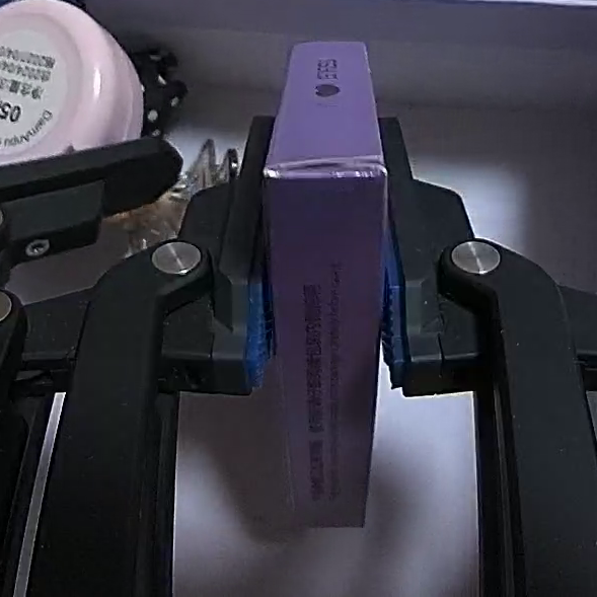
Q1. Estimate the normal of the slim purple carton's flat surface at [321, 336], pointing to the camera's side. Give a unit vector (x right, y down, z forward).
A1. (-0.05, 0.69, -0.72)

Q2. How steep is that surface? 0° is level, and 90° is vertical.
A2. 52 degrees

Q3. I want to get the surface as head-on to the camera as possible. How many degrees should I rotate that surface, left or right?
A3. turn it right by 1 degree

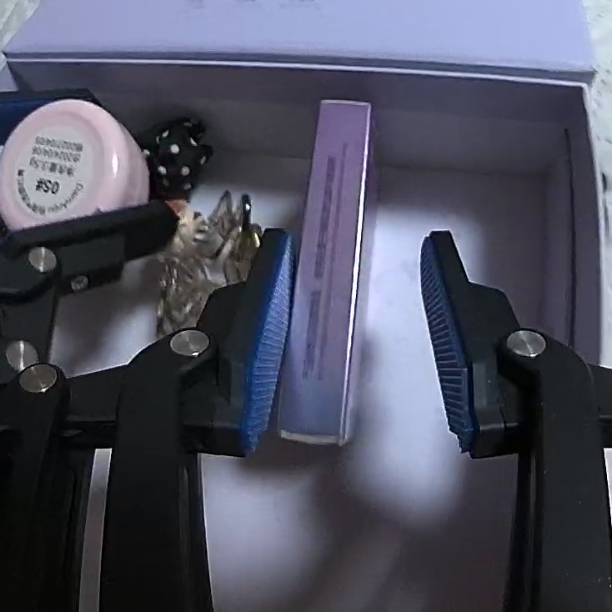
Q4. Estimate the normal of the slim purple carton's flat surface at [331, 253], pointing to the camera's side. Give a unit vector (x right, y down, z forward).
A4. (-0.13, -0.19, -0.97)

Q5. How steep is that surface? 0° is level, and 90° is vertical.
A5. 5 degrees

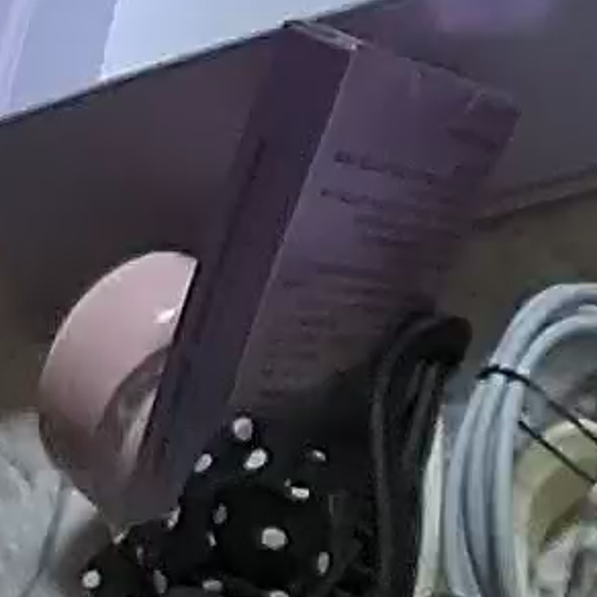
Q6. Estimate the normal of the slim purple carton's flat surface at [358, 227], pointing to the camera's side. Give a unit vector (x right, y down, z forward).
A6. (0.73, 0.42, -0.54)

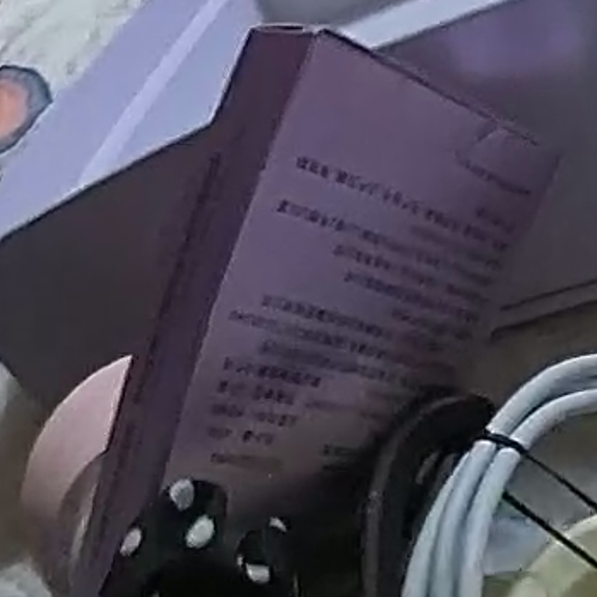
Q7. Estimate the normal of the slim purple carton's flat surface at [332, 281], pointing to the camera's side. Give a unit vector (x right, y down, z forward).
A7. (0.61, 0.28, -0.74)

